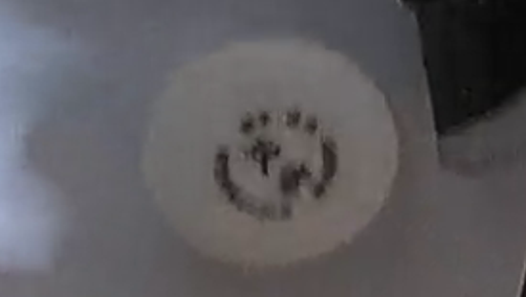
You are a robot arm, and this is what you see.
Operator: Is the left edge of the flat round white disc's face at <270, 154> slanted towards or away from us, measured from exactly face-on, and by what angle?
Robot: 3 deg away
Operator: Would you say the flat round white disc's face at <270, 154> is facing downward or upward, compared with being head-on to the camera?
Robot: down
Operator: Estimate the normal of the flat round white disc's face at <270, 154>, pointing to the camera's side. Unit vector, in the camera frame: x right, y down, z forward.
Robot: [-0.05, 0.17, -0.98]
